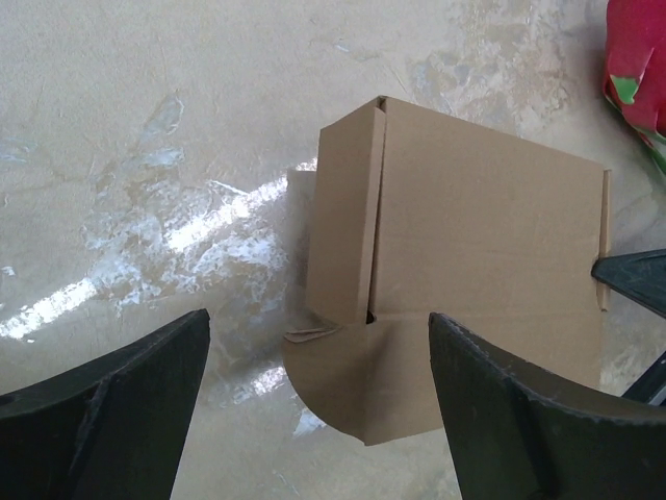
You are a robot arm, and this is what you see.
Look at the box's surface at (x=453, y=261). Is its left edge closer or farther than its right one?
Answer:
Closer.
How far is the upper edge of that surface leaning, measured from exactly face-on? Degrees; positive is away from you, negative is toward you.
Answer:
-3
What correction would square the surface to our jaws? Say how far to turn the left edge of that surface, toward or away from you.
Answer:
Turn it away from me by 30°.
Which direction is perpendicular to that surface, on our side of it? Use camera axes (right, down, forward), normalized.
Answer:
(0.50, 0.01, -0.87)
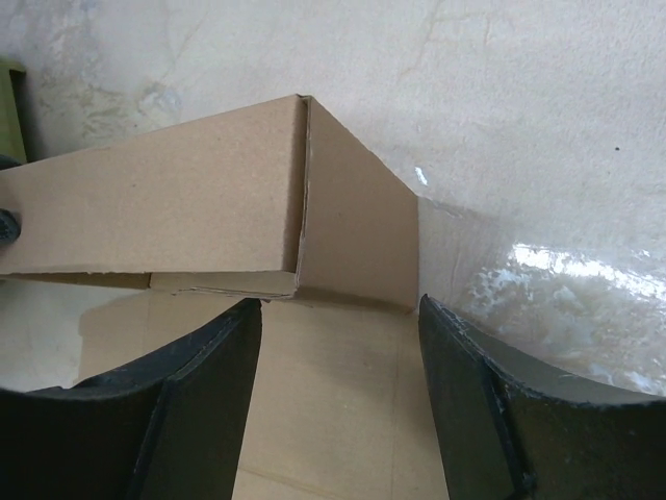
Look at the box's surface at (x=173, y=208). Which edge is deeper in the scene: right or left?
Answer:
The left edge.
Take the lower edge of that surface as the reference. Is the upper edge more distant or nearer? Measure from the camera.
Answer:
More distant.
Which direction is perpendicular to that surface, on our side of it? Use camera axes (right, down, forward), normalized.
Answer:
(-0.51, -0.15, -0.84)
